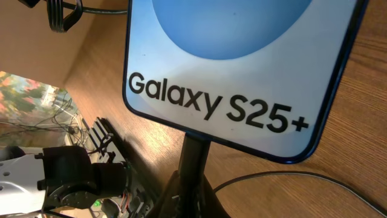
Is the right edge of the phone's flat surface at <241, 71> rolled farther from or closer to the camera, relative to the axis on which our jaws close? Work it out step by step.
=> Normal (right, down, forward): [-0.41, 0.14, -0.90]
Line between the fingertips: [1.00, 0.01, 0.00]
Result: closer to the camera
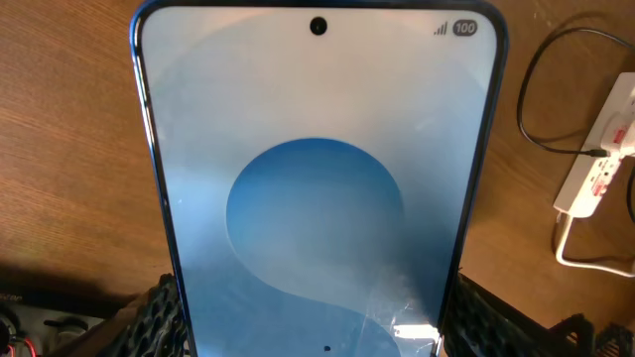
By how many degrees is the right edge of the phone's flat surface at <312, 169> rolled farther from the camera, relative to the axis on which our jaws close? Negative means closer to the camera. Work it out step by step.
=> Normal (right, down, forward): [0.00, 0.37, -0.93]
Line between the fingertips: [1.00, 0.01, 0.00]
Result: 0
